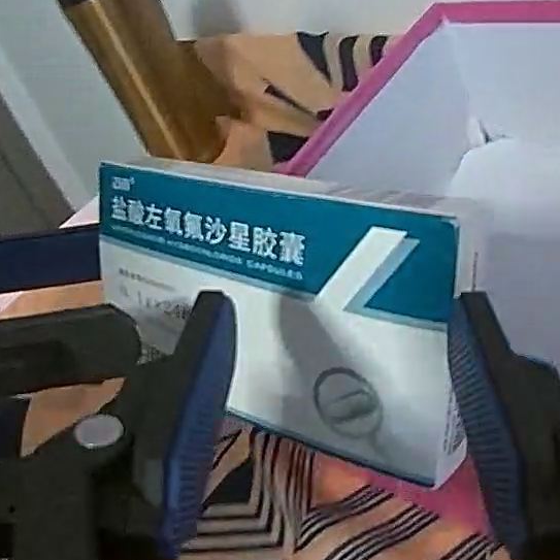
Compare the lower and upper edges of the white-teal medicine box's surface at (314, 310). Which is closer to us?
the upper edge
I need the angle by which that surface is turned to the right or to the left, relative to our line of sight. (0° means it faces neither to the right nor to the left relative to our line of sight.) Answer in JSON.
{"direction": "left", "degrees": 33}
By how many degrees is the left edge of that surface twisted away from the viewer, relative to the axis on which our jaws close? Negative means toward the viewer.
30
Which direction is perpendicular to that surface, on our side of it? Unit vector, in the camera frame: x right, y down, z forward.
(-0.58, 0.16, -0.80)
